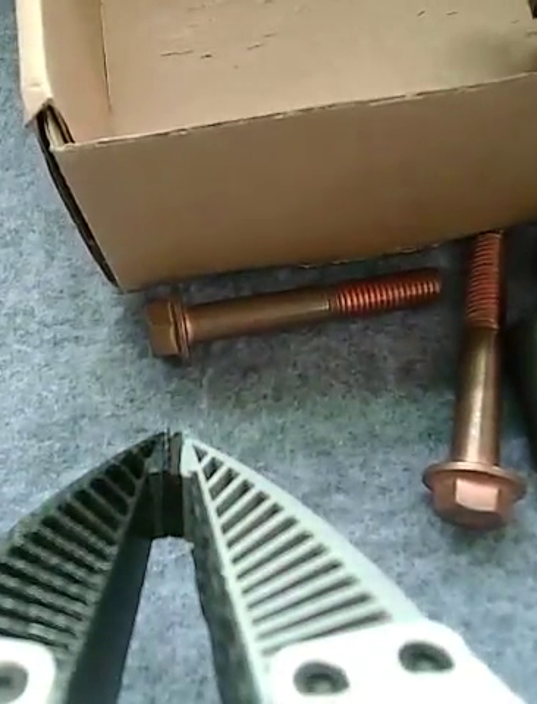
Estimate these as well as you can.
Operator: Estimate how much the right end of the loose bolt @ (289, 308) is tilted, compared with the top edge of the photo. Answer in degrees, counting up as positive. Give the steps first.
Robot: Ends: right (441, 284); left (147, 331)
Result: 9
